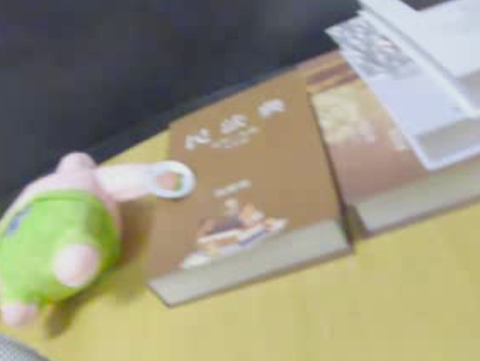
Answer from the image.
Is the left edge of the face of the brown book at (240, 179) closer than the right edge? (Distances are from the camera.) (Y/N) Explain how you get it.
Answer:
Normal (right, down, forward): x=-0.44, y=-0.72, z=-0.54
Result: N
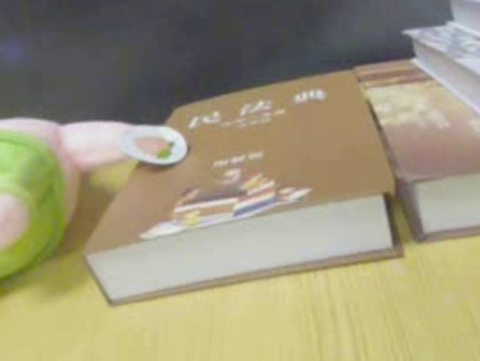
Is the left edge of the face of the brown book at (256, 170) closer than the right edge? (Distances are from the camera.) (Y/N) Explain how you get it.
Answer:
Normal (right, down, forward): x=-0.28, y=-0.87, z=-0.40
Result: N
